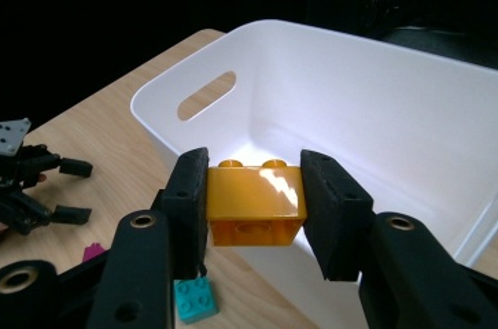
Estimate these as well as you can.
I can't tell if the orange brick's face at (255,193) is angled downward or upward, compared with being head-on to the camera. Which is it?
Upward.
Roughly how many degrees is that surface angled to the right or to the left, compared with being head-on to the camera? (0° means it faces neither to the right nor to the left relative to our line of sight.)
To the right by 5°.
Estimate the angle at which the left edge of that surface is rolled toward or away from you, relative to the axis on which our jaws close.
0°.
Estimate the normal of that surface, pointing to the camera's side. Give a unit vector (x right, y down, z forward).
x=0.06, y=-0.48, z=-0.88
